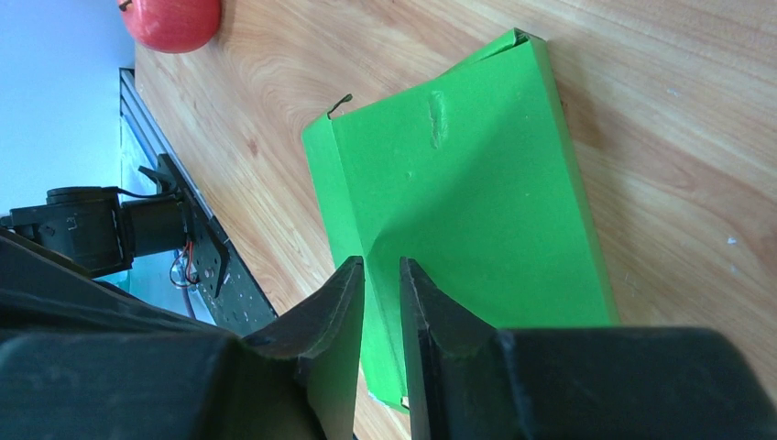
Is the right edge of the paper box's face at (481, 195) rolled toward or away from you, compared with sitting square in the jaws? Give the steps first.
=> Normal (right, down, forward): [-0.37, 0.06, -0.93]
Line between the fingertips: [1.00, -0.01, -0.01]
Result: toward me
